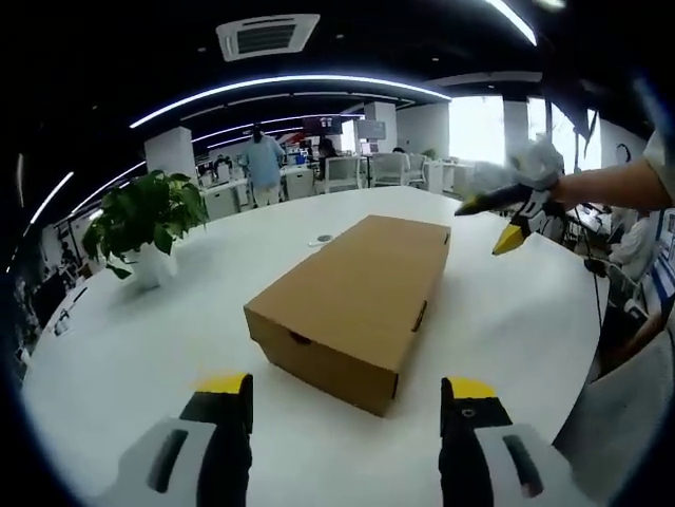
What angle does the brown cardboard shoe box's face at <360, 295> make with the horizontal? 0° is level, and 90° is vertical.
1°

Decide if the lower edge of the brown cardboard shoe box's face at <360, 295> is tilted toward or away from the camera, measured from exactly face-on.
toward

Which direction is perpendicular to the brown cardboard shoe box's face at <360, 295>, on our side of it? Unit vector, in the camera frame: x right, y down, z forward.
(-0.08, -0.89, -0.45)

